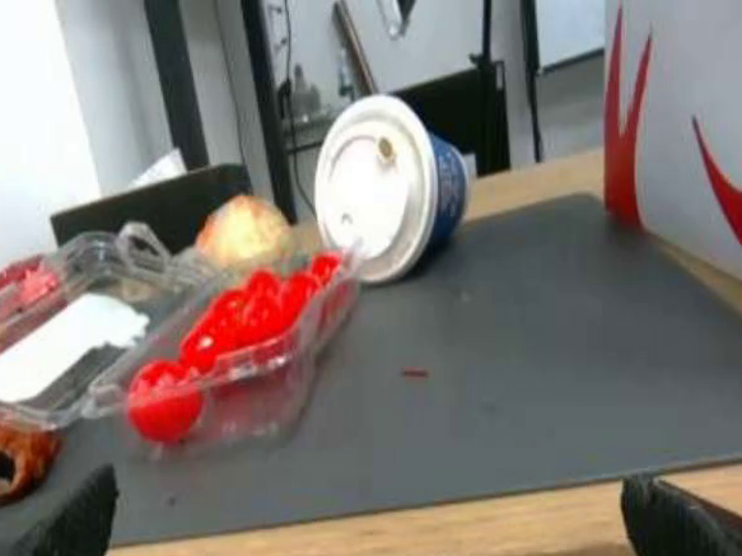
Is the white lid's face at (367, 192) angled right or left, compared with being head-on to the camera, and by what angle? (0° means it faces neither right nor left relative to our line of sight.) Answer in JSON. {"direction": "left", "degrees": 25}
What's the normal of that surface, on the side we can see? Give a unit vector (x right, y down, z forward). (-0.42, -0.02, -0.91)
